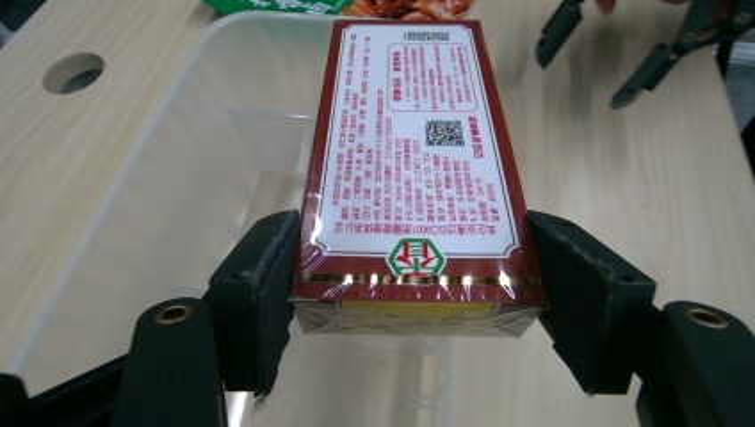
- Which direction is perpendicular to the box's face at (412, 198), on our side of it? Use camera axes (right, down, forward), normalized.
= (-0.01, -0.54, -0.84)
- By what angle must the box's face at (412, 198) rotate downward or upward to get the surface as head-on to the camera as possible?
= turn it down by 35 degrees
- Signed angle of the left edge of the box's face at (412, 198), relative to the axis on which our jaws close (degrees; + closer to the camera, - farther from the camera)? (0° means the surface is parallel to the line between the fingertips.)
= 0
